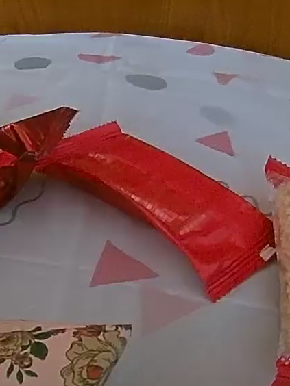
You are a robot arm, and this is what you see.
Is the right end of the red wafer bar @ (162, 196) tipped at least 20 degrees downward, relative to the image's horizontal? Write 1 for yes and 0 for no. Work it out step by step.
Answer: Ends: right (265, 267); left (55, 132)
Result: 1
